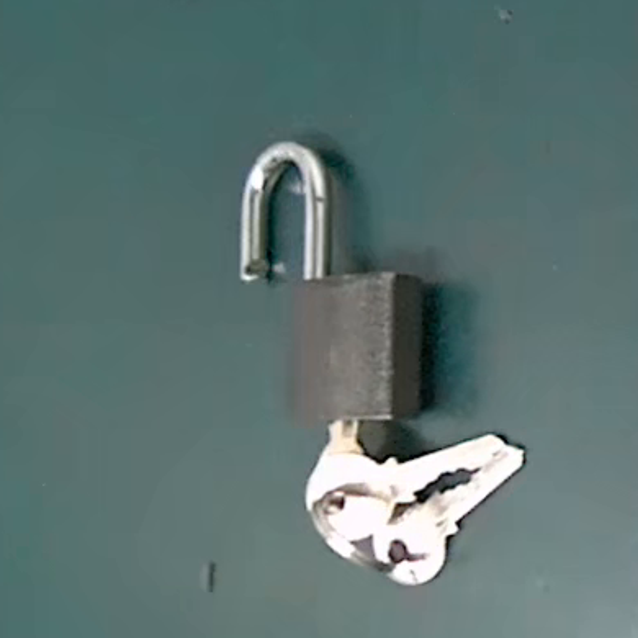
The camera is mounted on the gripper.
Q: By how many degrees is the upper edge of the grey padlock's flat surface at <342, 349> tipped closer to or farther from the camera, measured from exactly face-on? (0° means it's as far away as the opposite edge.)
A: Farther by 4°
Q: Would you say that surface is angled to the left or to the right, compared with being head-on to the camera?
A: Left
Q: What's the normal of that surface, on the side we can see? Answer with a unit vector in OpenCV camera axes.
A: [-0.79, -0.07, -0.61]
